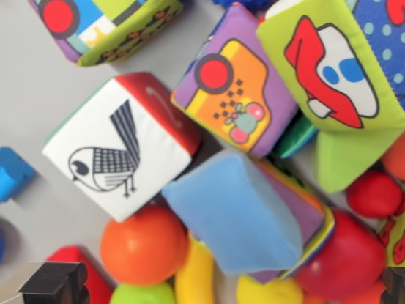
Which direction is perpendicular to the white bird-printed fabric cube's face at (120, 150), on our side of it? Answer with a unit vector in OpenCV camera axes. (-0.08, 0.22, -0.97)
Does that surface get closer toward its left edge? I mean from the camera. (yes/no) no
